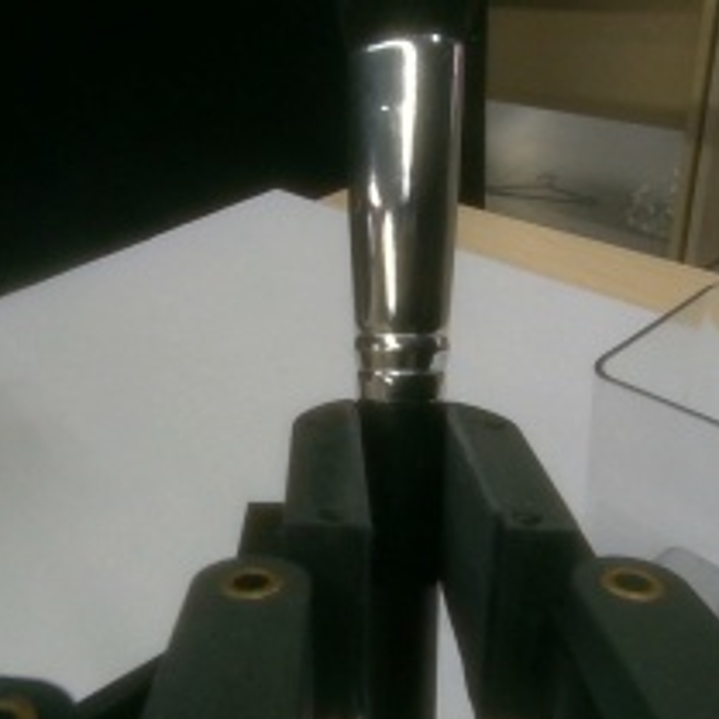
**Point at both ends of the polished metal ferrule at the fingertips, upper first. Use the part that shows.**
(x=410, y=35) and (x=396, y=400)

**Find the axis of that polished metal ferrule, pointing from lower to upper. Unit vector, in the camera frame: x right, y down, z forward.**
(0.03, -0.99, -0.15)

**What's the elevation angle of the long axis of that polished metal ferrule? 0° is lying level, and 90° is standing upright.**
65 degrees

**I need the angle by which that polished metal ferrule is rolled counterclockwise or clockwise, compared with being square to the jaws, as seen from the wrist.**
1 degree clockwise

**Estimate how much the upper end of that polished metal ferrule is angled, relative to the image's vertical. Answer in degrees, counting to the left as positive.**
-2

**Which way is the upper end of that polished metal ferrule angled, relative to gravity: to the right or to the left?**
to the right

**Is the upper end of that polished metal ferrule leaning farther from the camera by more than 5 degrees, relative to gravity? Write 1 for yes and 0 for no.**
1

